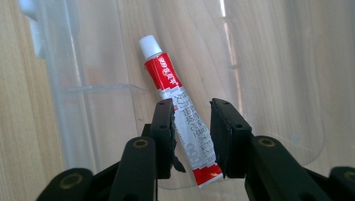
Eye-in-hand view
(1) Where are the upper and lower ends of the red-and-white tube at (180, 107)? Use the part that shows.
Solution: (146, 36) and (215, 180)
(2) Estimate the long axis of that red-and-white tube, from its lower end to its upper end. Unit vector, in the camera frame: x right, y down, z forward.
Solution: x=-0.43, y=-0.90, z=-0.13
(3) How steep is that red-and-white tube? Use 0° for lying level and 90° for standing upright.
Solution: 5°
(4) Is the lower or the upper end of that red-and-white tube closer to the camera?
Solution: the upper end
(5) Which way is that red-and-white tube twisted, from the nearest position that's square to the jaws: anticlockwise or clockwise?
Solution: anticlockwise
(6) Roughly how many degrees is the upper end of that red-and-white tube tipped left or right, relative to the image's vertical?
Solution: 25° left
